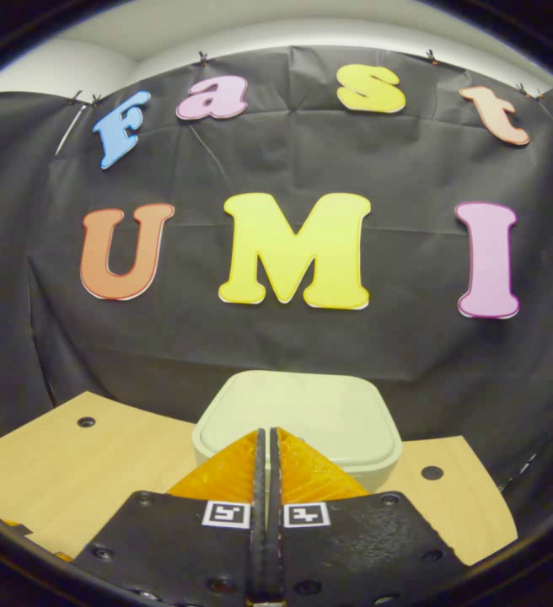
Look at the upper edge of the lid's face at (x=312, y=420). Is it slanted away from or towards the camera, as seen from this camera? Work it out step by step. Normal (right, down, forward): (0.03, -0.98, -0.17)
Result: away
